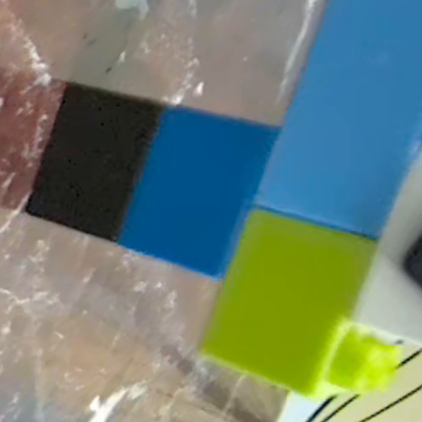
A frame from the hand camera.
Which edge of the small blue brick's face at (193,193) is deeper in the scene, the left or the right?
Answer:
left
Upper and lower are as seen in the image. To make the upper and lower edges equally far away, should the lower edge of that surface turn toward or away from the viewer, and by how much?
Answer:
turn it 4 degrees away from the viewer
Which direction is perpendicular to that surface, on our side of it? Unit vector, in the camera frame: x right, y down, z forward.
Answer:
x=-0.17, y=-0.05, z=-0.98
